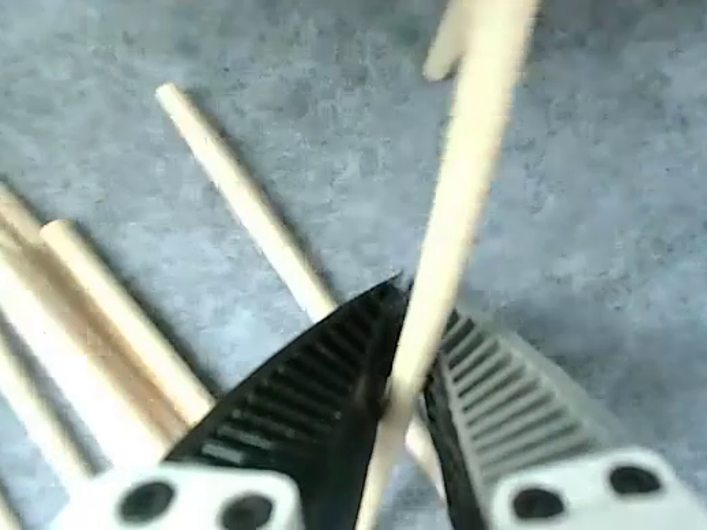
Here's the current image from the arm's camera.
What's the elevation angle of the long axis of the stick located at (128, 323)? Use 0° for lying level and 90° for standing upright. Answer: 1°
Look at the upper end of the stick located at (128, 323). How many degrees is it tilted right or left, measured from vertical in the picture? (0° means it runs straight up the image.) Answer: left by 38°
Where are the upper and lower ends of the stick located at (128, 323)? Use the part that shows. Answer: (49, 223) and (202, 418)
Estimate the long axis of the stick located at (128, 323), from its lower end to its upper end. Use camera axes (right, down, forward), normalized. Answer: (-0.57, -0.81, -0.16)
